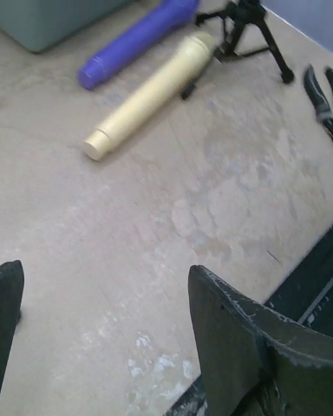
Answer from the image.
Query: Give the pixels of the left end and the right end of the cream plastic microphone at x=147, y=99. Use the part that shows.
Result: x=88, y=155 and x=213, y=37
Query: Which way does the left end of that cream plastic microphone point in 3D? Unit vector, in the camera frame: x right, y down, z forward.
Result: x=-0.58, y=0.68, z=-0.45
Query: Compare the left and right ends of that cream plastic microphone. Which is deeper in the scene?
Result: right
